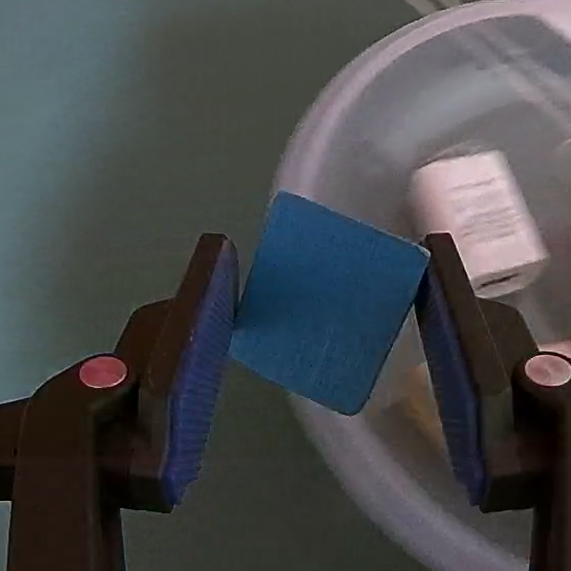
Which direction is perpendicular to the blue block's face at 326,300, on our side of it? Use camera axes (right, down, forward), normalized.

x=-0.36, y=0.33, z=-0.87

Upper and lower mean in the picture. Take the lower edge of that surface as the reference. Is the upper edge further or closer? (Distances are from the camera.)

Closer.

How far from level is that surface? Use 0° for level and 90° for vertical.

50 deg.

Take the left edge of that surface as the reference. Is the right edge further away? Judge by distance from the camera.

No.

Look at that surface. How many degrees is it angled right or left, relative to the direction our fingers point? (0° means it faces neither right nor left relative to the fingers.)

18 deg left.

